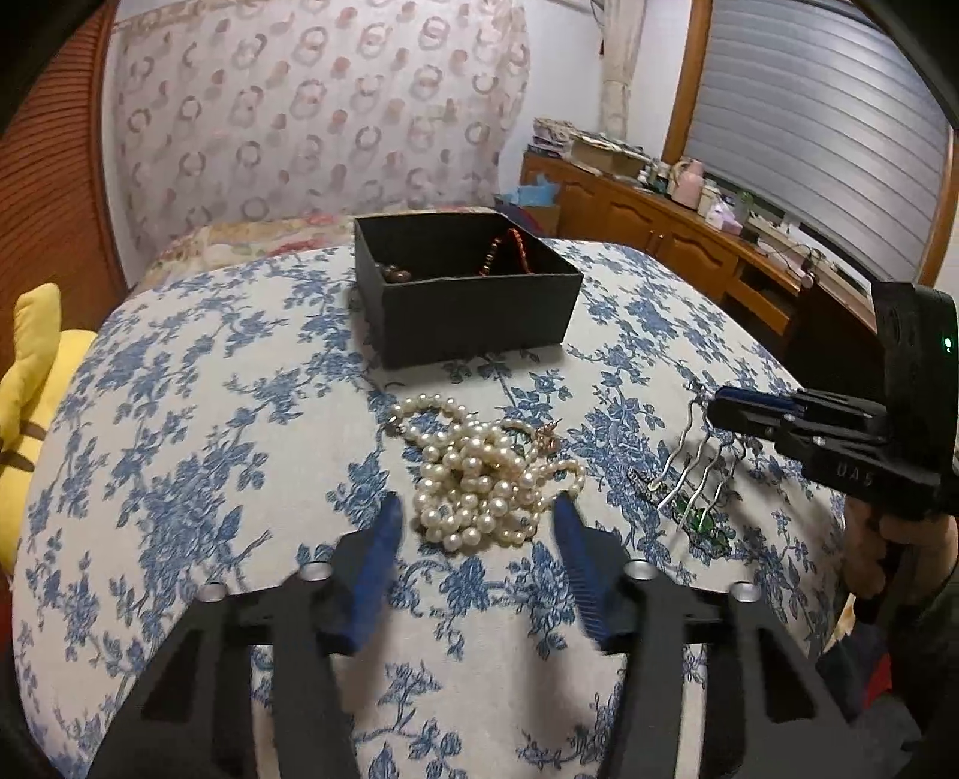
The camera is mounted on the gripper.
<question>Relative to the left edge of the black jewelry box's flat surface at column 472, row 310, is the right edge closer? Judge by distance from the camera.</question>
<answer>no</answer>
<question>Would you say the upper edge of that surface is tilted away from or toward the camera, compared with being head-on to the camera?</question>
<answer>toward the camera</answer>
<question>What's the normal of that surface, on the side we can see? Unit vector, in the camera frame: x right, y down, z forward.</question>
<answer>[0.38, 0.68, -0.62]</answer>
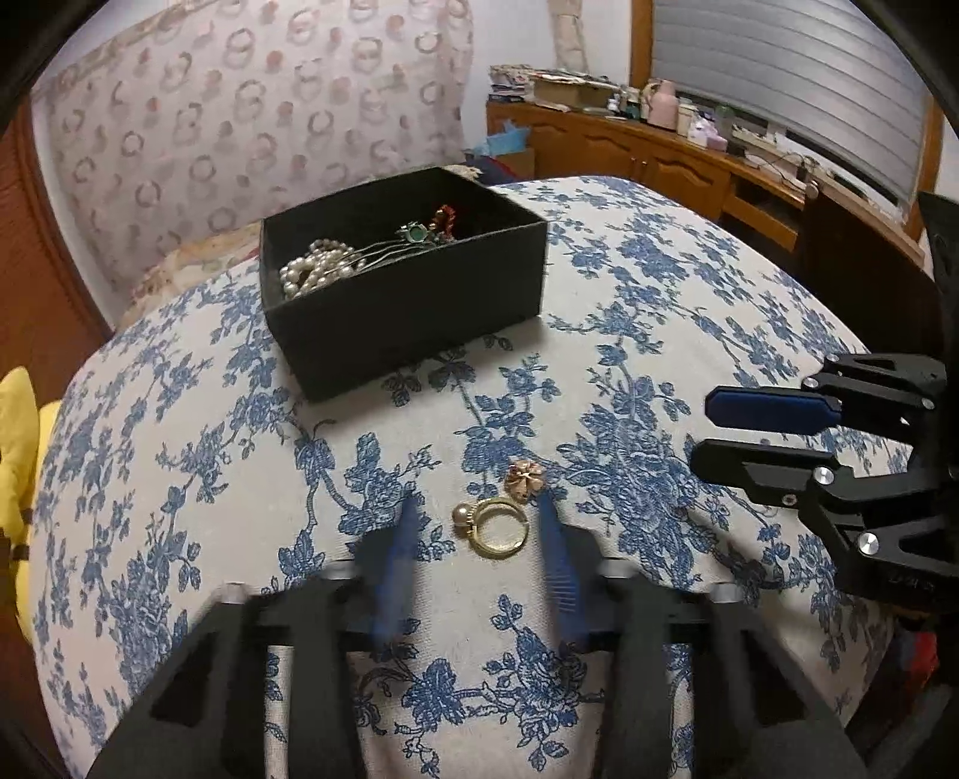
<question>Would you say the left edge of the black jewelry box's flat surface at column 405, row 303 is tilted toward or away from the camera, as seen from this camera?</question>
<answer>toward the camera</answer>
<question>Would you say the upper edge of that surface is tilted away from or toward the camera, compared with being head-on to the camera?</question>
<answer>toward the camera</answer>
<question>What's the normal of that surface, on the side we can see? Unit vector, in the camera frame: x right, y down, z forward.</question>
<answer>[0.48, 0.67, -0.56]</answer>
